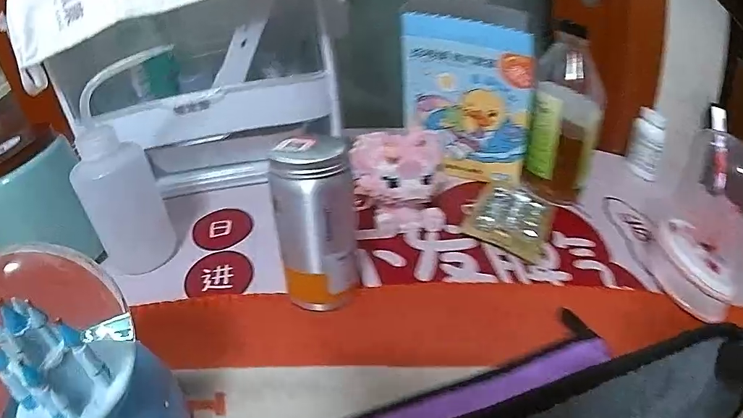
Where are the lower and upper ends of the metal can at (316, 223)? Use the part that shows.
(323, 311) and (306, 136)
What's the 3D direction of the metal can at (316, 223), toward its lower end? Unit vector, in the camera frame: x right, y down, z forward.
x=-0.01, y=0.90, z=0.43
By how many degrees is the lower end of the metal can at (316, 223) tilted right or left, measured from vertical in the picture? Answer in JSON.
{"direction": "right", "degrees": 6}
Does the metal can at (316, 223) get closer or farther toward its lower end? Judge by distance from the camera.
Farther.
